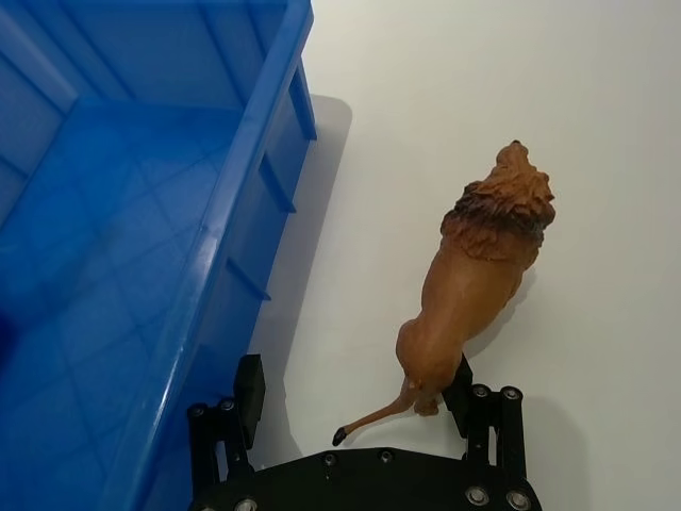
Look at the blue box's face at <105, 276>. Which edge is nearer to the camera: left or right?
right
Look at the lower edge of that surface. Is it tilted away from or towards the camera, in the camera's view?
towards
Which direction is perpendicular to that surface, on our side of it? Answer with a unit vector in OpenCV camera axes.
[-0.10, -0.38, -0.92]
